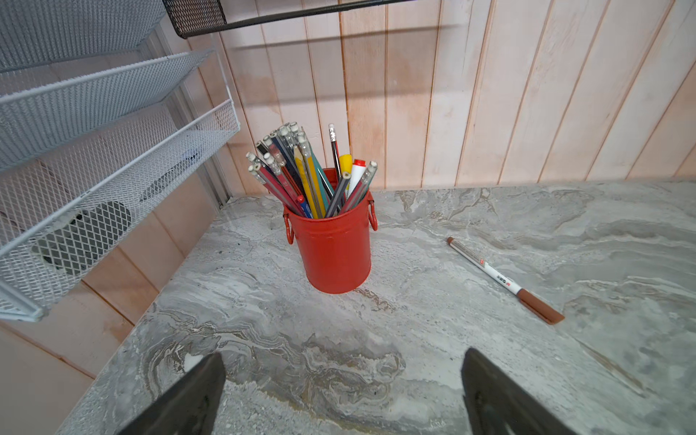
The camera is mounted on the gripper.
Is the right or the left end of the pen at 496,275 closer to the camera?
the right end

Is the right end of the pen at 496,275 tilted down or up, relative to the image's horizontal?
down

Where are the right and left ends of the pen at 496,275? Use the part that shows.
559,323 and 447,238

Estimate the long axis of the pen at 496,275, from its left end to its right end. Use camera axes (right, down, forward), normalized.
[0.51, 0.51, -0.69]

